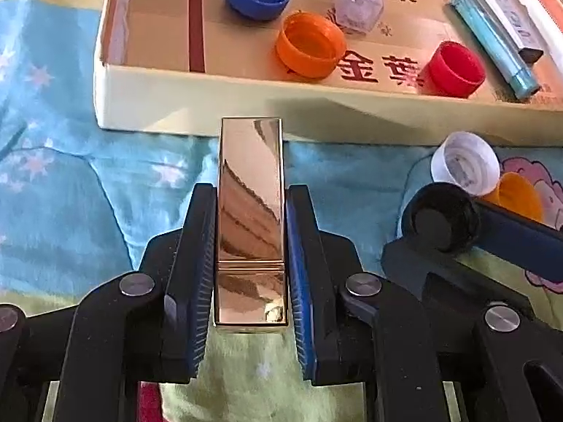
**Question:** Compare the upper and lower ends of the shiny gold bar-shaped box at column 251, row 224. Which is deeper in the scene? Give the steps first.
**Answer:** Ends: upper column 251, row 118; lower column 251, row 330
Axis, lower to upper (right, down, forward): (-0.03, -0.96, 0.29)
Result: the upper end

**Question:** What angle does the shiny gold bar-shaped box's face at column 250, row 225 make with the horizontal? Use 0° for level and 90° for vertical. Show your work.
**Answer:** Normal (right, down, forward): (0.14, -0.29, -0.95)
Up: (0.29, -0.42, -0.86)
Result: 12 deg

